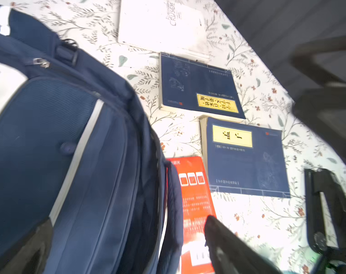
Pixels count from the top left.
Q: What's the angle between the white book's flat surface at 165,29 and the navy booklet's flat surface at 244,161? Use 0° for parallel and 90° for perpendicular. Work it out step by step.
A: Normal (right, down, forward): (0.48, -0.30, -0.82)
Other normal: (0.46, -0.24, -0.85)
Result: 4 deg.
